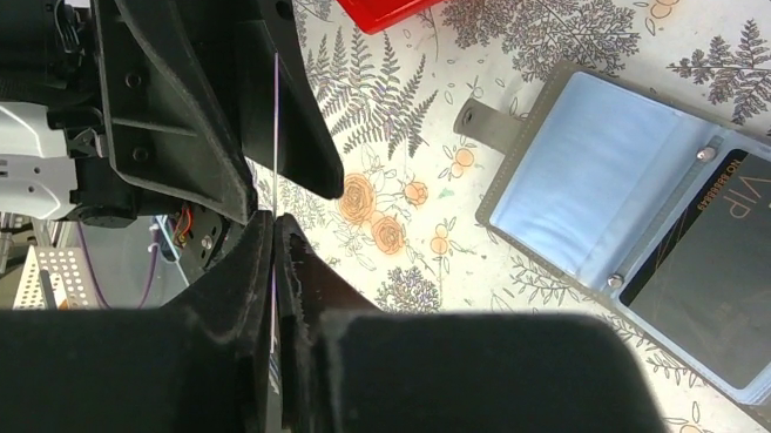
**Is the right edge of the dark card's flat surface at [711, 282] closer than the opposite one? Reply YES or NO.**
YES

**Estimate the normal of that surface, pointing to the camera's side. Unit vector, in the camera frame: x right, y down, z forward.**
x=-0.71, y=-0.03, z=-0.70

